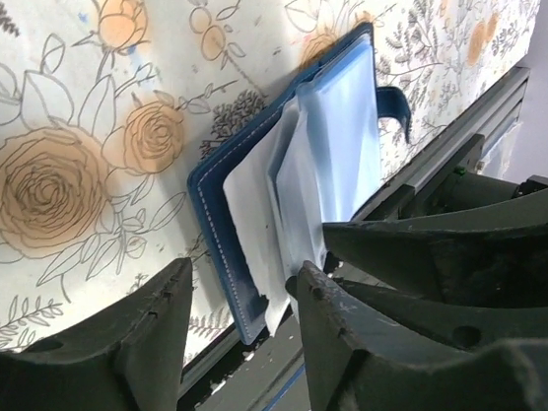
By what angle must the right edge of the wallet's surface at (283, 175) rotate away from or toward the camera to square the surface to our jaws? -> Turn it 50 deg toward the camera.
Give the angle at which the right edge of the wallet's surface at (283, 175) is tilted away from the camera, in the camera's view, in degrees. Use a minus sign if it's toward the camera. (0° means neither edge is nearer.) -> 56
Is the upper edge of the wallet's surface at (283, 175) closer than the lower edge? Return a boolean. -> True
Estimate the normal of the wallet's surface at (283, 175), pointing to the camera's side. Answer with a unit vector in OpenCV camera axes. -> [0.80, 0.24, -0.55]
